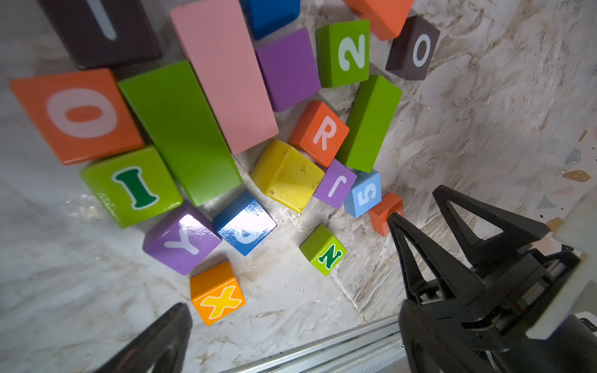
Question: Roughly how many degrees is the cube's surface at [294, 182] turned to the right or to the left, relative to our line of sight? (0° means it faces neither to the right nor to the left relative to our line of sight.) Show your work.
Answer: Normal (right, down, forward): [0.47, 0.34, -0.81]
Result: Right by 29°.

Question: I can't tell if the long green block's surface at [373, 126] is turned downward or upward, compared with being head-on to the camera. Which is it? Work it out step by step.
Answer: Normal (right, down, forward): [0.46, 0.36, -0.81]
Result: Down.

